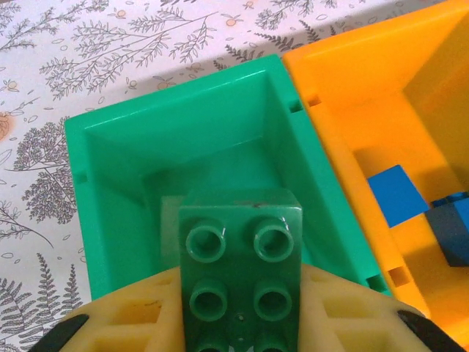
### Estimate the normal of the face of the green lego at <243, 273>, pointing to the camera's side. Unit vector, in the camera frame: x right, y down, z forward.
[-0.05, 0.14, -0.99]

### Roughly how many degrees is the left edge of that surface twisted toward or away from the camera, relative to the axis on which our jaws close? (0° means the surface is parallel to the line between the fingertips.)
2 degrees away from the camera

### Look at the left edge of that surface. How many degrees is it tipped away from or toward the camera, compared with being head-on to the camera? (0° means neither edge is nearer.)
1 degree away from the camera

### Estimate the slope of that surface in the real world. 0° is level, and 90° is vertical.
27 degrees

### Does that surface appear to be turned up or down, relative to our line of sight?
down

